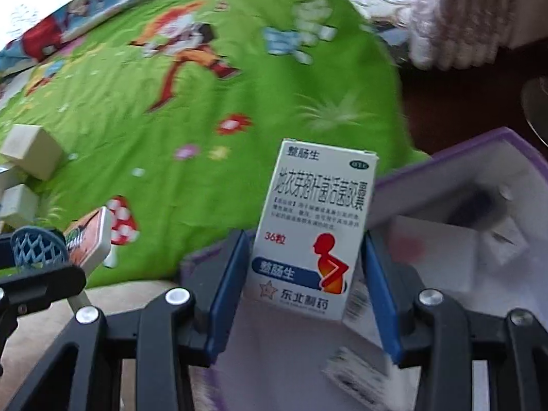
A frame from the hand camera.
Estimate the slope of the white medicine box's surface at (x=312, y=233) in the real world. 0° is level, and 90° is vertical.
13°.
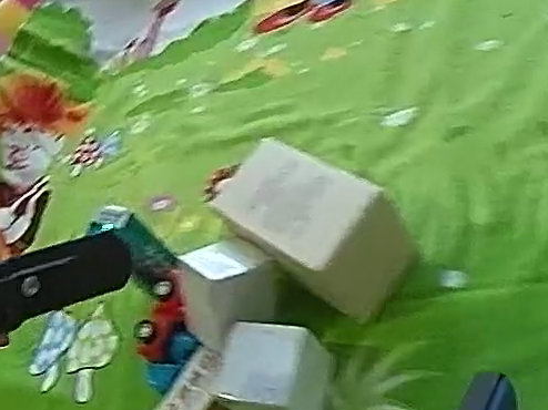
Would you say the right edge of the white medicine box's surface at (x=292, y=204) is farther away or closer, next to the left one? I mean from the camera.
Closer.
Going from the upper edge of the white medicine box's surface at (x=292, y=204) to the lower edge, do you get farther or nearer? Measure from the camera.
Nearer.
